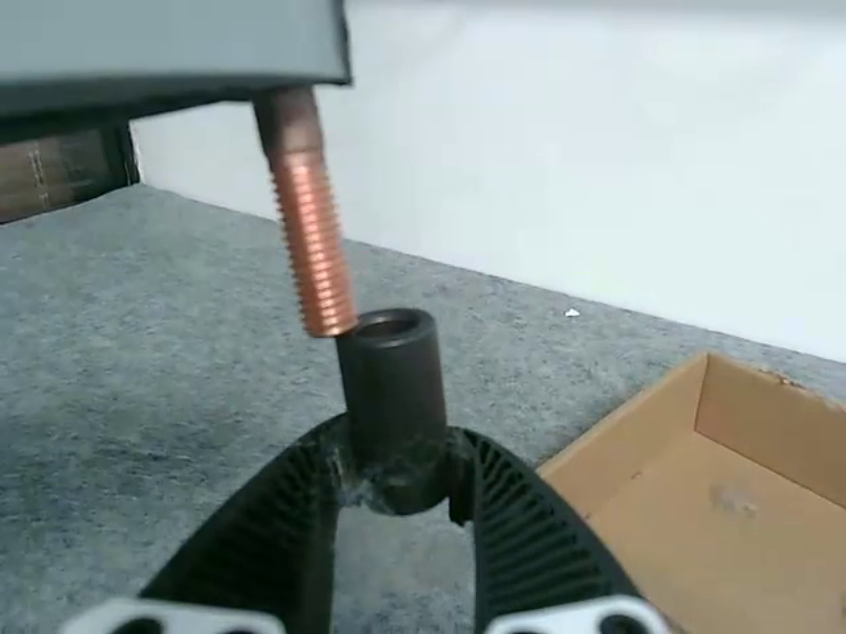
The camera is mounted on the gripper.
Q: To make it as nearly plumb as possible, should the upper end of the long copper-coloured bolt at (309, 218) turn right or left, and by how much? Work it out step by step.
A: Ends: upper (279, 91); lower (336, 335)
Axis, lower to upper (right, down, forward): (-0.22, -0.98, -0.05)
Up: (0.00, -0.88, -0.47)
Result: Turn it 8° right
